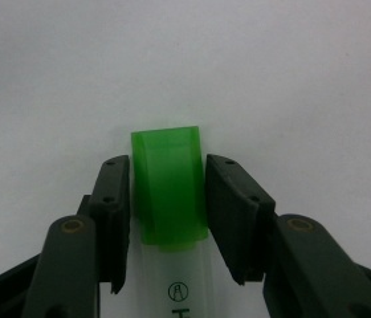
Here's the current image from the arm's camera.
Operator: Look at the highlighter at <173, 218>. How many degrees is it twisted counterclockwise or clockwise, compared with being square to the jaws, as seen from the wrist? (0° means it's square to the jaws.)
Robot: 5 degrees counterclockwise
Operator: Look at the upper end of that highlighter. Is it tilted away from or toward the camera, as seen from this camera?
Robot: toward
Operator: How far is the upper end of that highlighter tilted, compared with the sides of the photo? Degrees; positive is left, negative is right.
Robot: 4
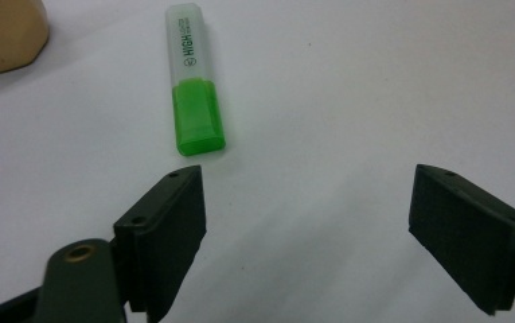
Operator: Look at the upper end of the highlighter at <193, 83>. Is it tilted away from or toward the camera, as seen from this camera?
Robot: away
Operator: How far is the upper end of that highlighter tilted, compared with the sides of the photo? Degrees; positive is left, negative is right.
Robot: 6
